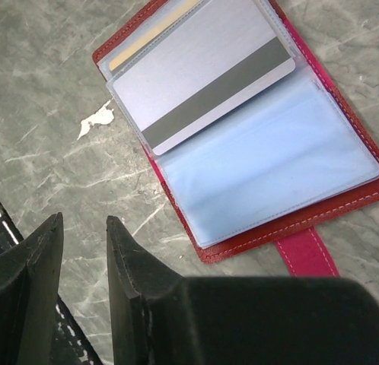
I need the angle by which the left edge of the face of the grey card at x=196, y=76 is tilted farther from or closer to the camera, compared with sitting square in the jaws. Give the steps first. Normal (right, down, forward): x=-0.23, y=0.17, z=-0.96
Line between the fingertips: x=0.96, y=0.00, z=0.27
Result: 28 deg farther from the camera
